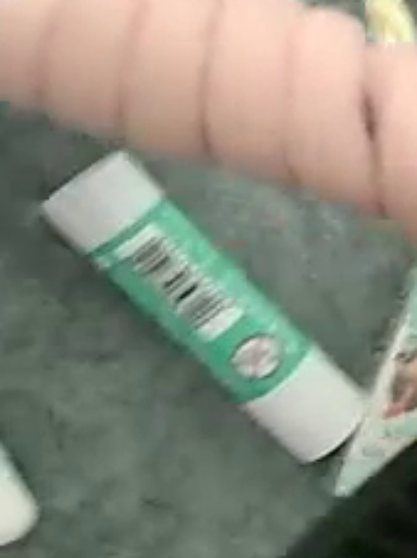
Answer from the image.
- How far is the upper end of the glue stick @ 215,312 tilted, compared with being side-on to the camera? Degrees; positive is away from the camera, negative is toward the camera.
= -15
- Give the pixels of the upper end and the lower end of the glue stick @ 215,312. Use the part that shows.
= 78,175 and 344,441
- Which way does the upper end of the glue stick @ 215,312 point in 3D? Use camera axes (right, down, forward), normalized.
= [-0.65, -0.73, -0.23]
